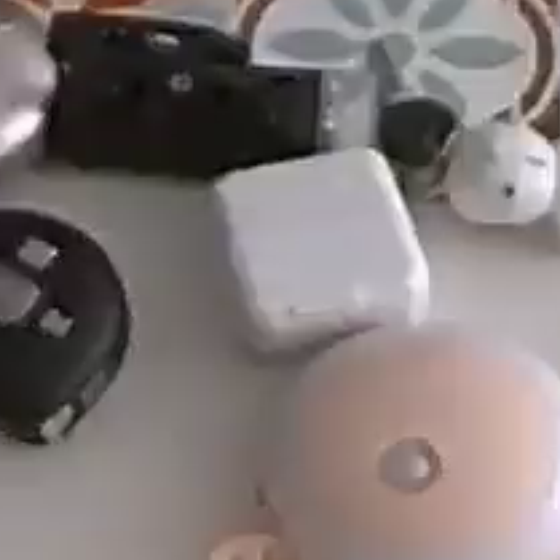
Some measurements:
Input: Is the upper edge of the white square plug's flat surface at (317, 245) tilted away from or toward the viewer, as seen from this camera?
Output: away
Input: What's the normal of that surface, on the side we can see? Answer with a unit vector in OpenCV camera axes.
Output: (0.02, -0.43, -0.90)
